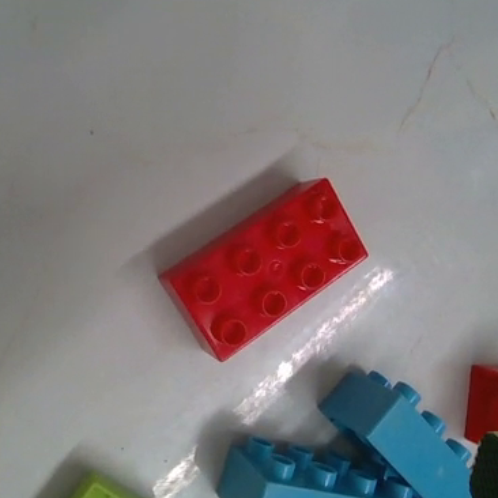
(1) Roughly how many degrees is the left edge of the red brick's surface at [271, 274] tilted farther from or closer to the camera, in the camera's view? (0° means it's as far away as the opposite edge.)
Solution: Closer to the camera by 22 degrees
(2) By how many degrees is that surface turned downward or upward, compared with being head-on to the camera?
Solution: 0 degrees
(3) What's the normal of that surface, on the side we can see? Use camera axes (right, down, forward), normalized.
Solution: (0.34, -0.04, -0.94)
